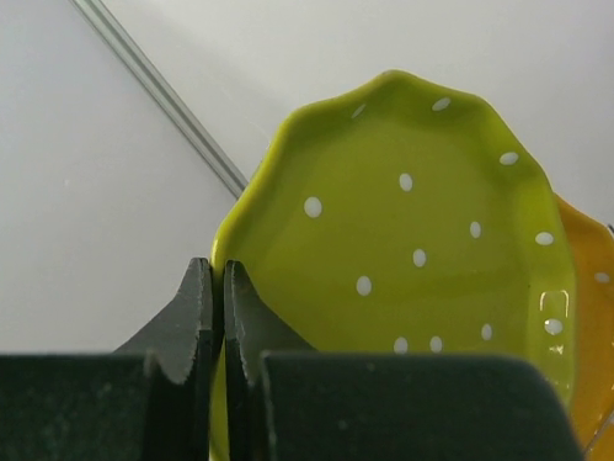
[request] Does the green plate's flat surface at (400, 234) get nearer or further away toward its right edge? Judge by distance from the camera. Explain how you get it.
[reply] Normal (right, down, forward): (0.57, -0.06, -0.82)
Result: further away
